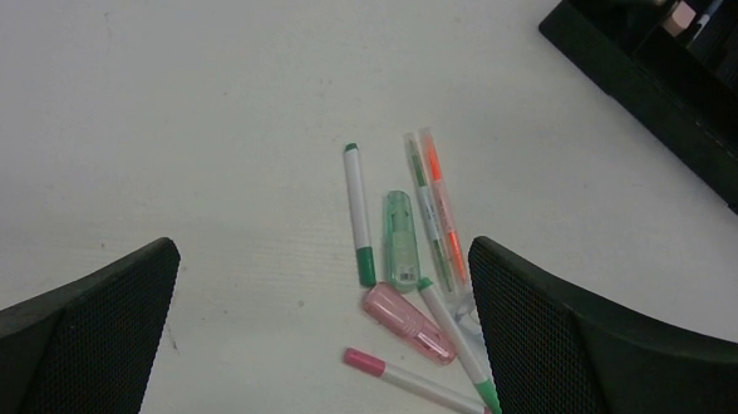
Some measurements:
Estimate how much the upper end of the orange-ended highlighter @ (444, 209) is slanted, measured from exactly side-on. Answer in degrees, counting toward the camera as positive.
-13
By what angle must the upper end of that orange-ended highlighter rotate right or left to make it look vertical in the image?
Turn it right by 14 degrees.
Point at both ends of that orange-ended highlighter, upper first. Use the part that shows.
(424, 128) and (465, 292)
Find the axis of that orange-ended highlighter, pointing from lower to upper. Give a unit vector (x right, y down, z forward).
(-0.20, -0.95, 0.25)
